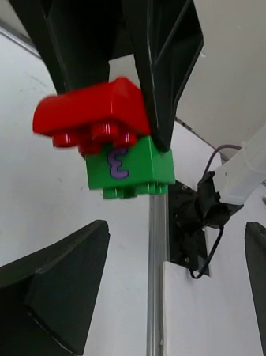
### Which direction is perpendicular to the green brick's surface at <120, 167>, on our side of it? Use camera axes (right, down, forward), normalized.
(-0.39, 0.02, -0.92)

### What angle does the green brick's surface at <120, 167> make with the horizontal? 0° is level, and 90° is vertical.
69°

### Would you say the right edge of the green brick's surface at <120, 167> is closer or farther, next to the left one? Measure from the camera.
closer

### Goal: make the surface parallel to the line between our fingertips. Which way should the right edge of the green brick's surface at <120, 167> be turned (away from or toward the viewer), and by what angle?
turn it 13° away from the viewer

